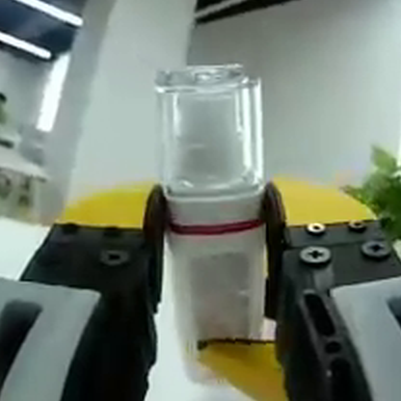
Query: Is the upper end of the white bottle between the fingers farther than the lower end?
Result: no
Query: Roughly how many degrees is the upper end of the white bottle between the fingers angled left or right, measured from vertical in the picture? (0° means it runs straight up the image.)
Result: 3° left
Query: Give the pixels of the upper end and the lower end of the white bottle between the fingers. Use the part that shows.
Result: (209, 67) and (222, 378)
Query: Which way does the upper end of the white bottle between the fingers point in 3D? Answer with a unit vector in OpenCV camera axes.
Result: (-0.05, -0.91, -0.40)
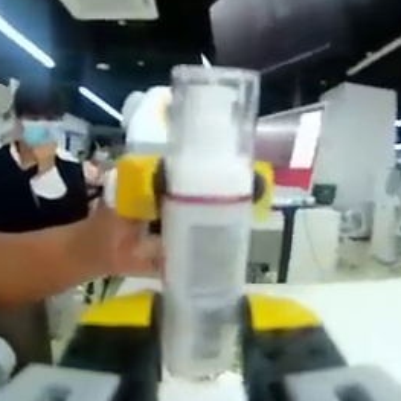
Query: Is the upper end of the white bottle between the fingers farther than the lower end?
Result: no
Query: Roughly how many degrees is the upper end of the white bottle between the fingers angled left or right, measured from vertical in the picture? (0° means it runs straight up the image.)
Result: 3° right
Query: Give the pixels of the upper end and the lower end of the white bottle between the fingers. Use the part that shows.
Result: (213, 67) and (197, 378)
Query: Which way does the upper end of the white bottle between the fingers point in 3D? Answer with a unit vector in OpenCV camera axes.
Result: (0.05, -0.98, -0.19)
